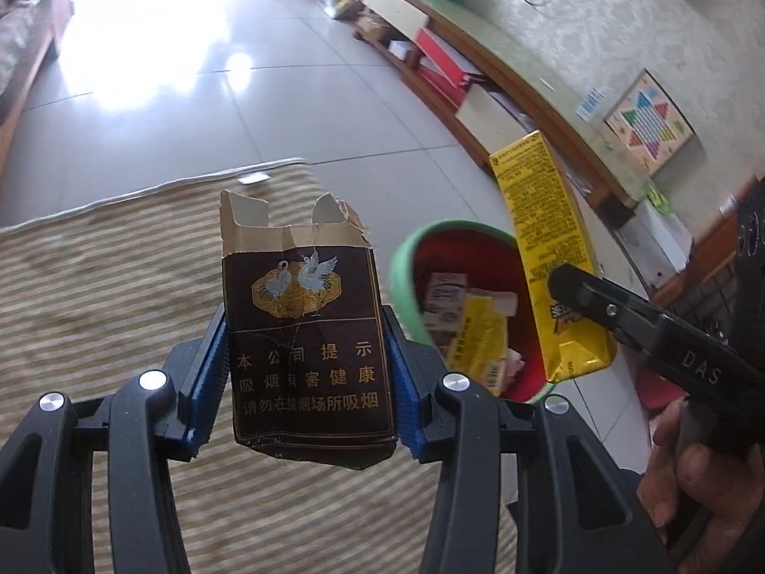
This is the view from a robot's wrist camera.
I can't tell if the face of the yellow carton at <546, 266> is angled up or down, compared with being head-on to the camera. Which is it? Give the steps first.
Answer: Normal (right, down, forward): [-0.58, -0.12, -0.80]
Result: Up.
